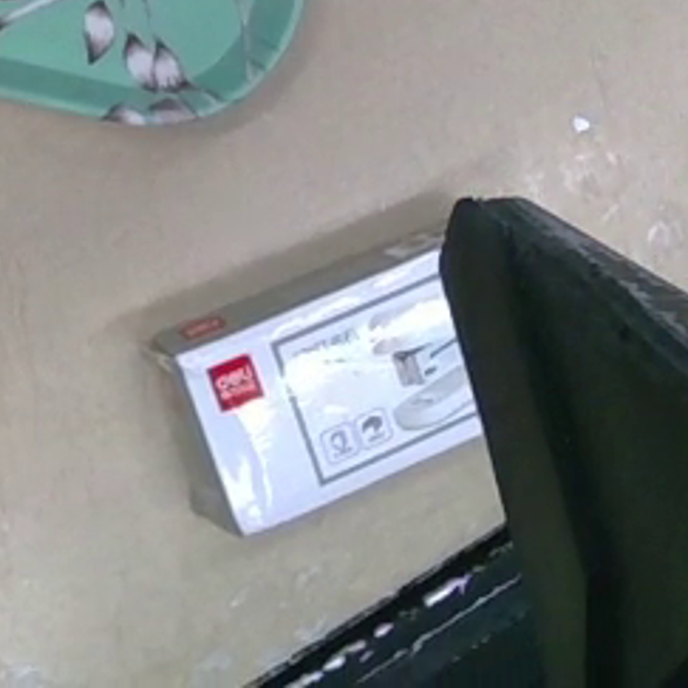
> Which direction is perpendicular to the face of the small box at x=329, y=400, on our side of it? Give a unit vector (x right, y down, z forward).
[0.31, 0.17, -0.93]
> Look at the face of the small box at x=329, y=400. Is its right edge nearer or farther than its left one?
Farther.
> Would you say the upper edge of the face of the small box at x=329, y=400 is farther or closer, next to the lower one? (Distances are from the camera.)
Closer.
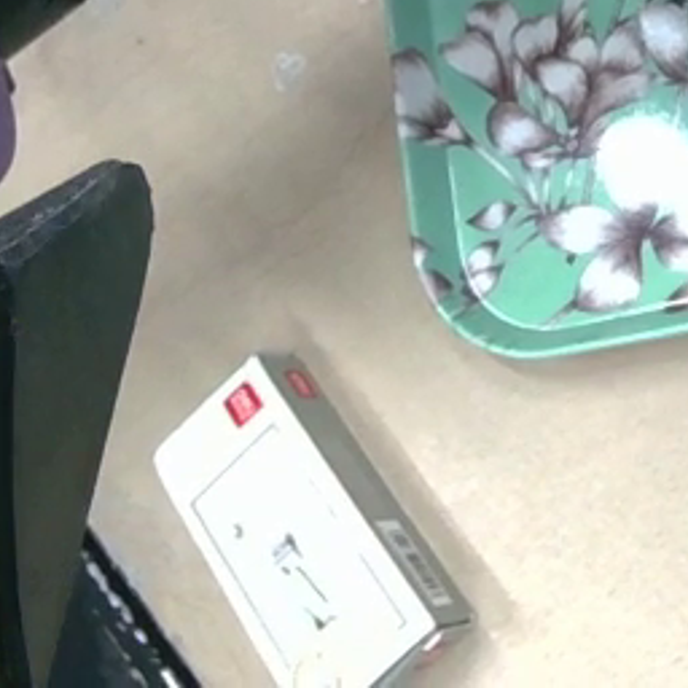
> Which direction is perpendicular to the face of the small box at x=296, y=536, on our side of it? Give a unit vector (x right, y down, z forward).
[-0.47, -0.10, -0.88]
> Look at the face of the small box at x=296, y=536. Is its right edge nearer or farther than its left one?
Nearer.
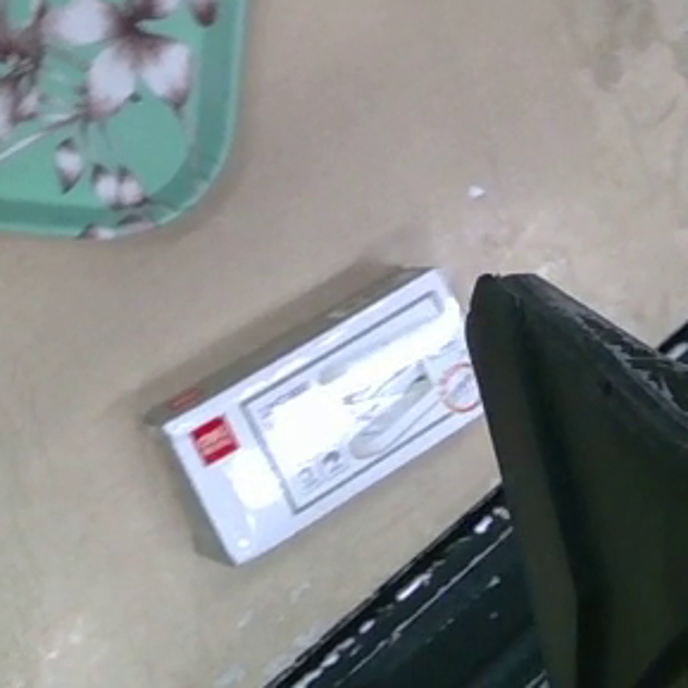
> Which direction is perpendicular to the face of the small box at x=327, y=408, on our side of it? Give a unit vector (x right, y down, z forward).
[0.33, 0.06, -0.94]
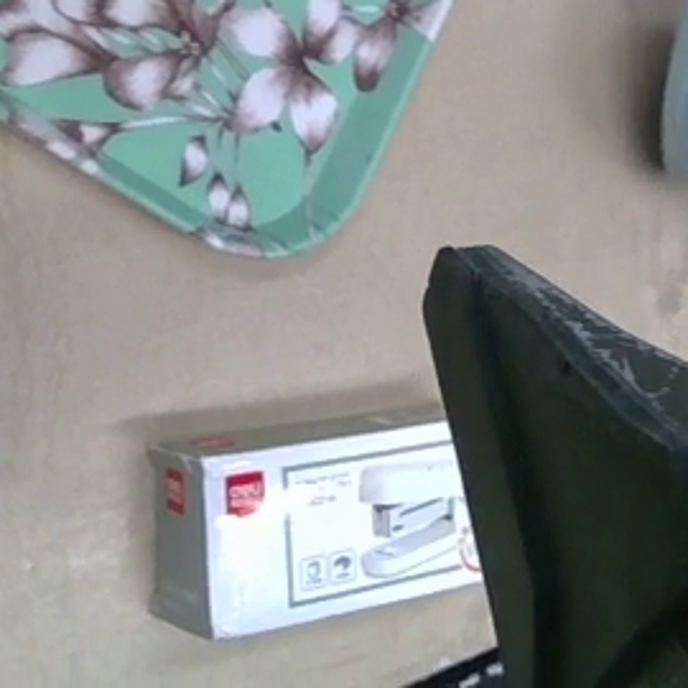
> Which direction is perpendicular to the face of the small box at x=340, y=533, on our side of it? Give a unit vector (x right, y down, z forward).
[0.51, 0.06, -0.86]
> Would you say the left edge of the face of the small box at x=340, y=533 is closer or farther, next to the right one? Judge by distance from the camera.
Closer.
